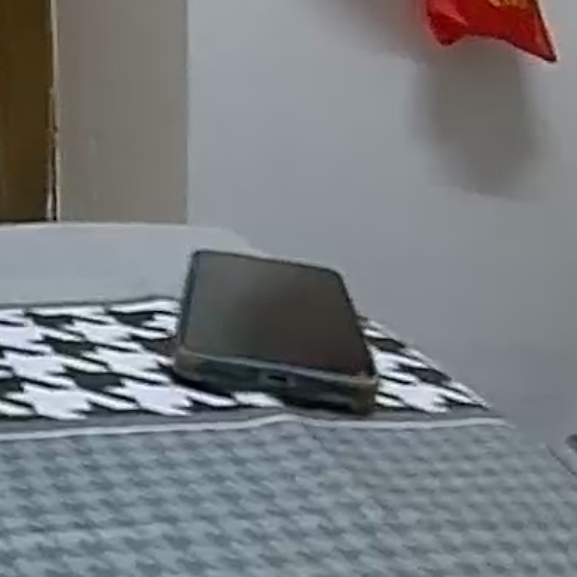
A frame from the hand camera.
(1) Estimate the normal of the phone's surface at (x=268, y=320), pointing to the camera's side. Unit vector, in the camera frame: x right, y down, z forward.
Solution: (0.12, -0.95, -0.28)
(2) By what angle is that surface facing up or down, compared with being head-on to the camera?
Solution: Up by 71 deg.
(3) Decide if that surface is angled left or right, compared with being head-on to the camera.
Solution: Right.
